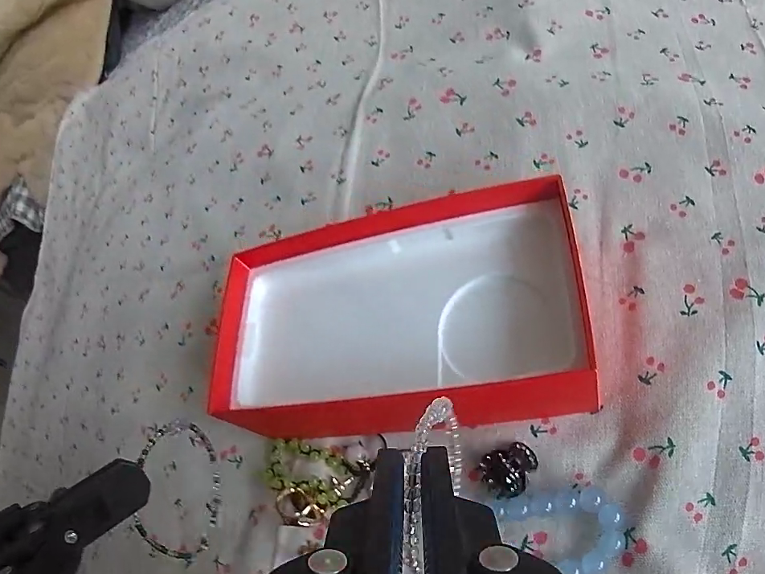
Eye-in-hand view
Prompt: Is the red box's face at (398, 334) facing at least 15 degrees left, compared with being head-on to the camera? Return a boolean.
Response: True

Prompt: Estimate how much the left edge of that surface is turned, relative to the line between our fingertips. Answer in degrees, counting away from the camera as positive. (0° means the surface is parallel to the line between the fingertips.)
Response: 20

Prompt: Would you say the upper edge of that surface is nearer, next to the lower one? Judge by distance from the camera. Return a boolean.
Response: False

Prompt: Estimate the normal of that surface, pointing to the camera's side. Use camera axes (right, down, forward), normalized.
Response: [-0.40, -0.42, -0.81]

